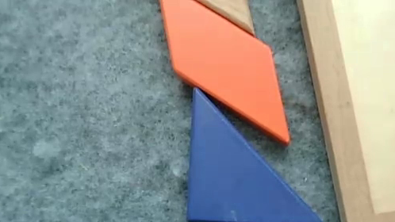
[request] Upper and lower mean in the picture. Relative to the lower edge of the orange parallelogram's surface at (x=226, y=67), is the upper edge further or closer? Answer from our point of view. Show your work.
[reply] Normal (right, down, forward): x=-0.15, y=-0.25, z=-0.96
Result: Further
